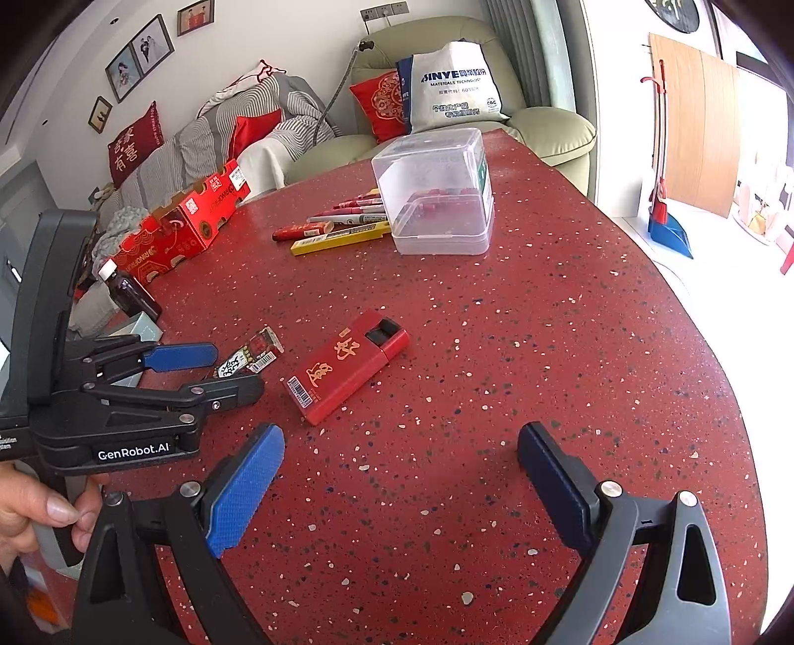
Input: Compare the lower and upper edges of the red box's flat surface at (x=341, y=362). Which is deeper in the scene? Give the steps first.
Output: Normal (right, down, forward): x=-0.28, y=-0.66, z=-0.69
Result: upper
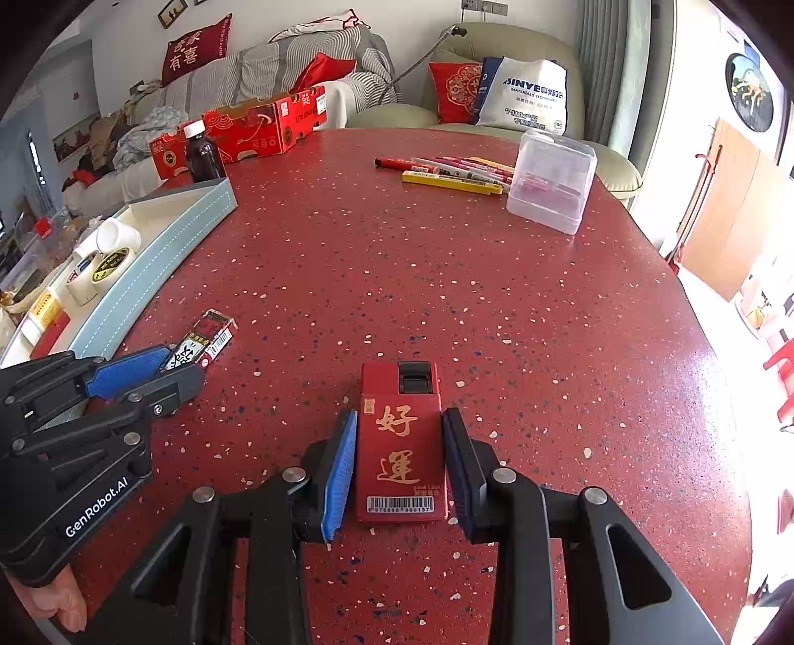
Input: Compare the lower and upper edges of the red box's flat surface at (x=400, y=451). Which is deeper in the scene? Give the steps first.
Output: Normal (right, down, forward): x=0.00, y=-0.65, z=-0.76
Result: upper
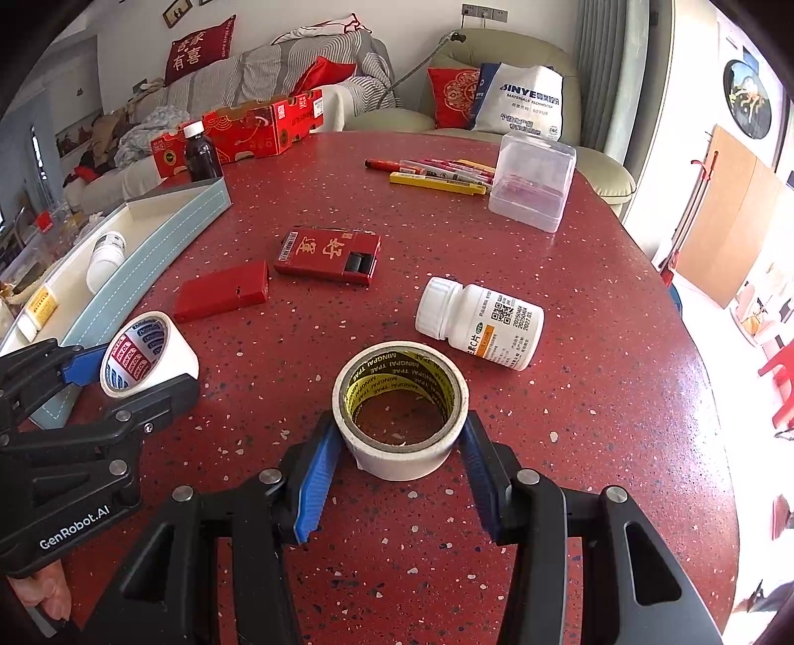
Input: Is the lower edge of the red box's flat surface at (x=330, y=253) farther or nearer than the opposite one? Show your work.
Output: Normal (right, down, forward): x=-0.06, y=-0.36, z=-0.93
Result: nearer
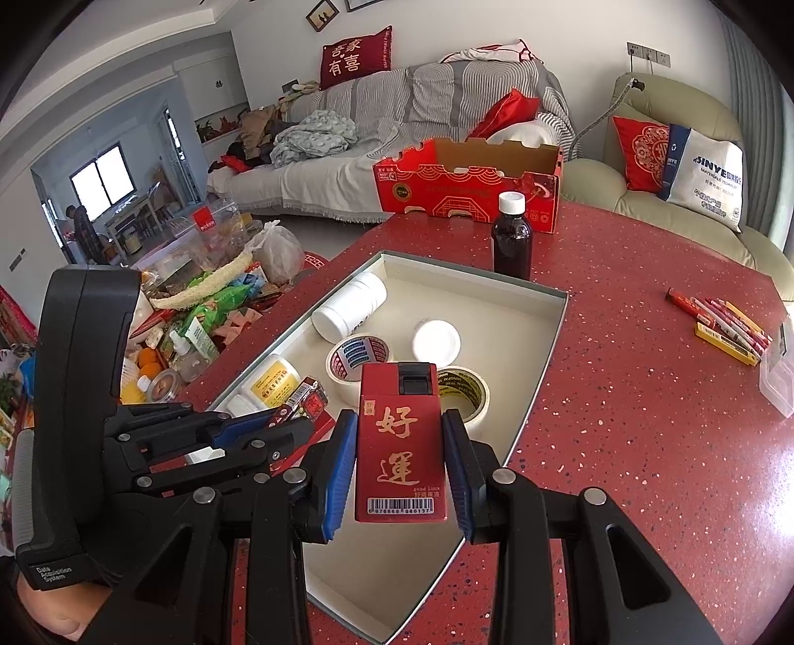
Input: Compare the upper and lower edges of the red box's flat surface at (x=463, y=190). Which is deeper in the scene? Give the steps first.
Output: Normal (right, down, forward): x=-0.47, y=0.68, z=-0.56
Result: lower
